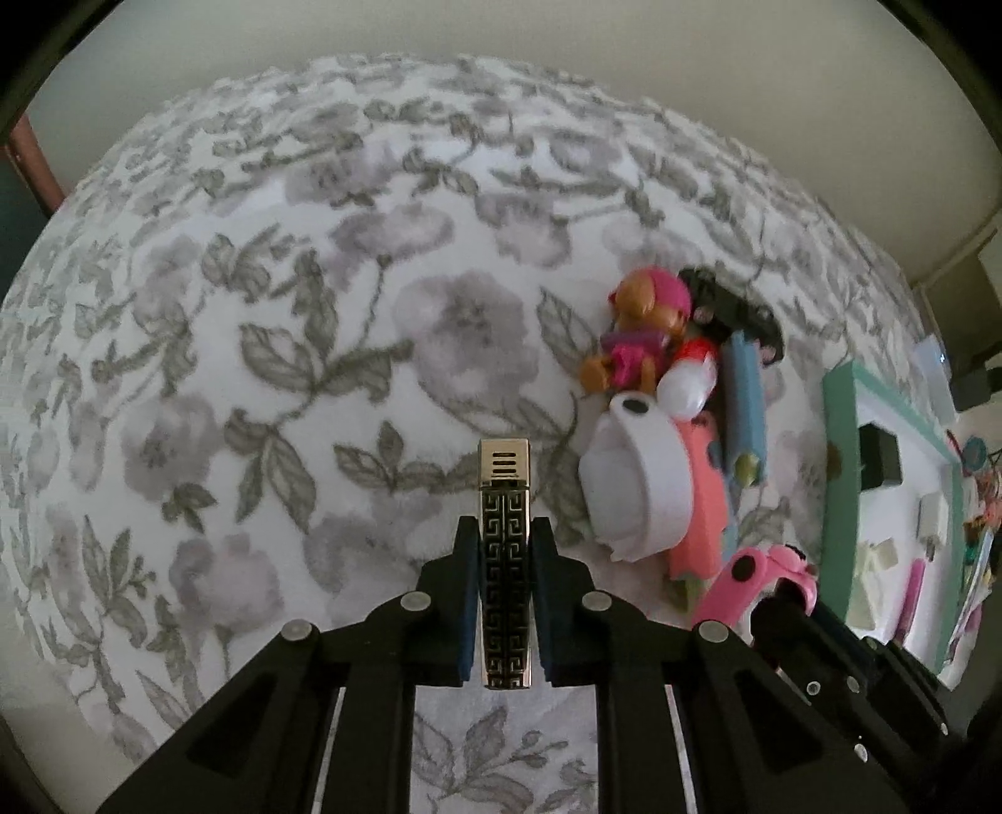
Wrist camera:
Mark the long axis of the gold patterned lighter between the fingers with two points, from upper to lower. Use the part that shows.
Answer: (x=501, y=439) and (x=509, y=689)
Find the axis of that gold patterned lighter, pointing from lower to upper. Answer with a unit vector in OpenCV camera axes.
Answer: (-0.03, -0.95, 0.32)
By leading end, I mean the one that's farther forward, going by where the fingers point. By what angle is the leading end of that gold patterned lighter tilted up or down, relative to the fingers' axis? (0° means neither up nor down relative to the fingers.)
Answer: Up by 60 degrees
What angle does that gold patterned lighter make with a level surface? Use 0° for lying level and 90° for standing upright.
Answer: 1 degree
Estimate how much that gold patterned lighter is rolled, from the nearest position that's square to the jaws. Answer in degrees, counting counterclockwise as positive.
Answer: 2
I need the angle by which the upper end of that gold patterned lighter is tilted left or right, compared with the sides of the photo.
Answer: Left by 2 degrees
